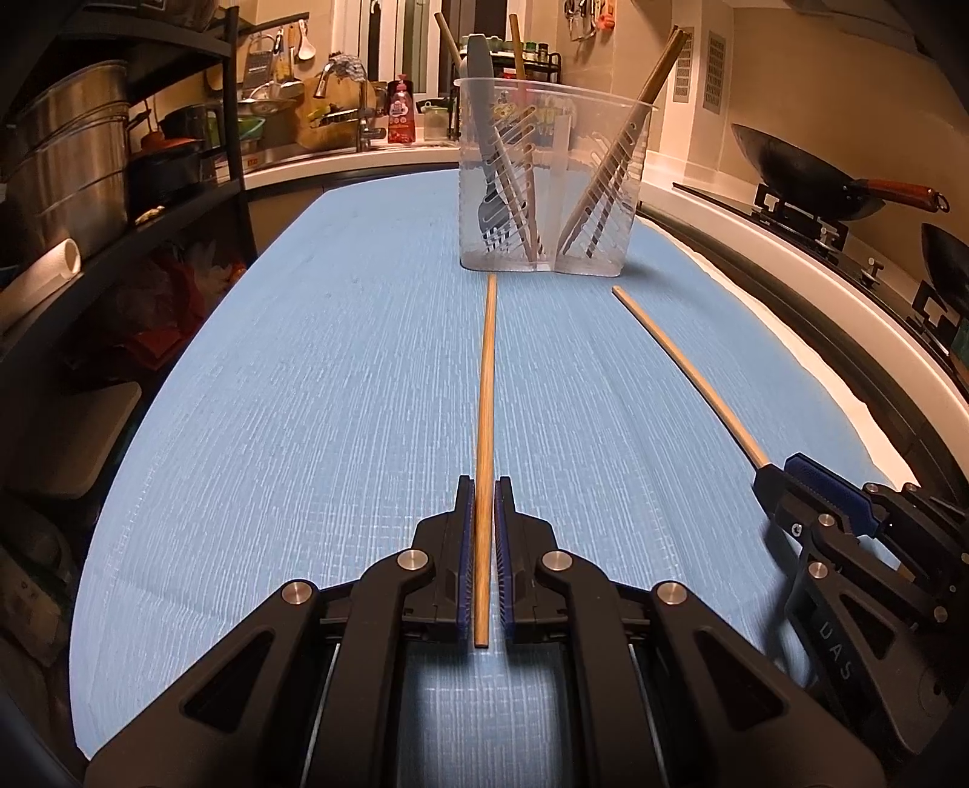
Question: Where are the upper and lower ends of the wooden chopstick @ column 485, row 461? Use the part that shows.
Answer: column 490, row 273 and column 480, row 647

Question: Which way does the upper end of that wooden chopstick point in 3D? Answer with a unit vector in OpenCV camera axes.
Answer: (0.02, -0.64, 0.77)

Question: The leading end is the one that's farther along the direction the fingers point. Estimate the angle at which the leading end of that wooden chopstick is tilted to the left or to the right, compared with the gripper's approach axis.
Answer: to the right by 2°

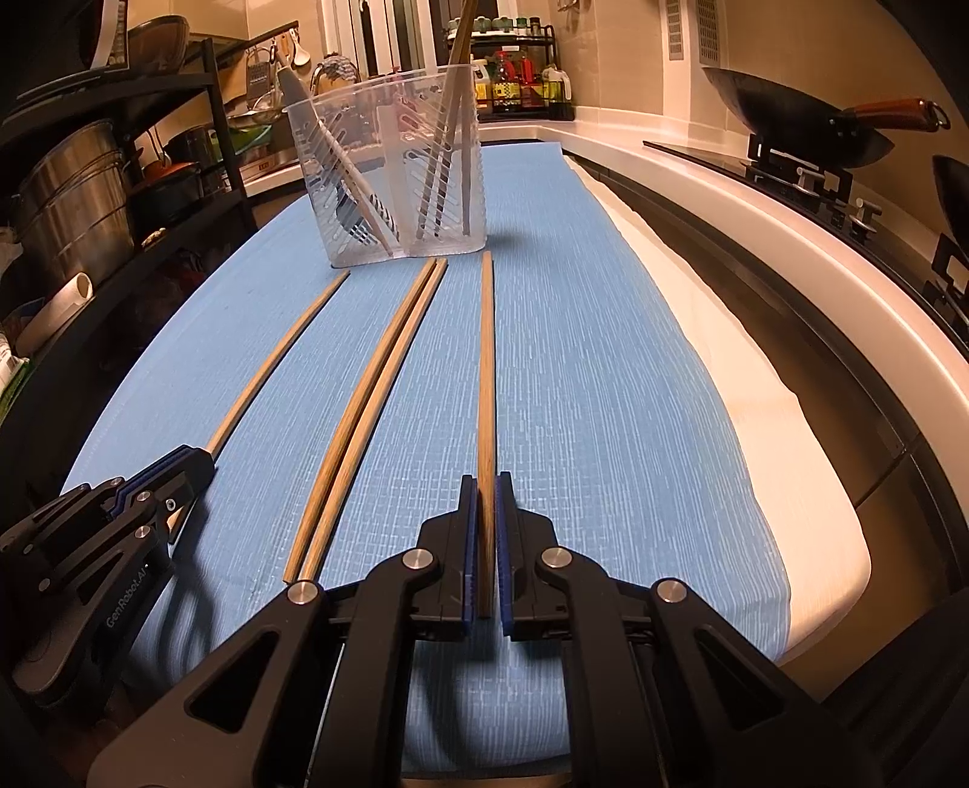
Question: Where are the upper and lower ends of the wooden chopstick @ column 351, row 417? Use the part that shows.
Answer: column 433, row 257 and column 286, row 582

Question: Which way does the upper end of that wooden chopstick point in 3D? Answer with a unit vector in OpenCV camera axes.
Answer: (0.12, -0.70, 0.70)

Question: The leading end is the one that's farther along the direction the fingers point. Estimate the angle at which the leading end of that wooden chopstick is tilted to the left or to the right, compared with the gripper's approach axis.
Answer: to the right by 8°

